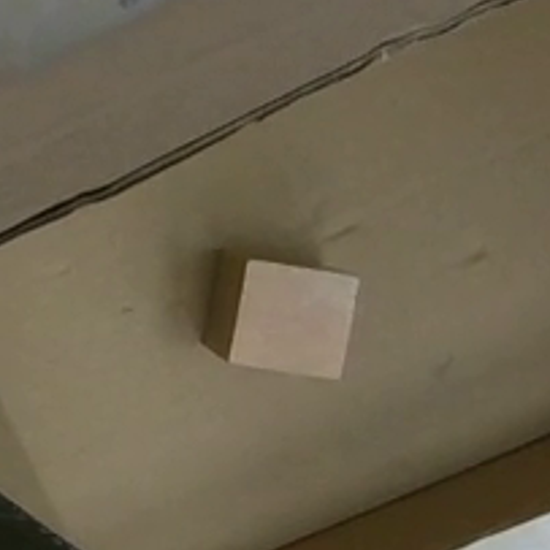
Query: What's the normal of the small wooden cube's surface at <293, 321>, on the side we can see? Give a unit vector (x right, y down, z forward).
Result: x=0.07, y=0.10, z=-0.99
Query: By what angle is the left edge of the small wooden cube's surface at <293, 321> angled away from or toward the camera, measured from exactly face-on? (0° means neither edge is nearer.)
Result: Toward the camera by 5°
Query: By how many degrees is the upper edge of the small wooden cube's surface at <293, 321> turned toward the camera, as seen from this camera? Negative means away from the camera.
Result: 8
